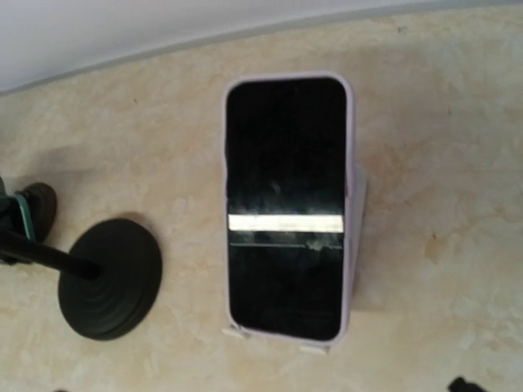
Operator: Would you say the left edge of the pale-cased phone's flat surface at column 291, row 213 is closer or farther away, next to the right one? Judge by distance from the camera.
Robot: farther away
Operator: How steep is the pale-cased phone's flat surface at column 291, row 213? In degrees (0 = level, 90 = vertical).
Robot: 32°
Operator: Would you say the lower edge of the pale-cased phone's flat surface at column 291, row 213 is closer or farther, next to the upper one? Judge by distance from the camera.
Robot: farther
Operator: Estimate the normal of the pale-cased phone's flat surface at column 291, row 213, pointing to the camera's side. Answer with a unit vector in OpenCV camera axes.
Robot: (-0.39, 0.12, -0.91)
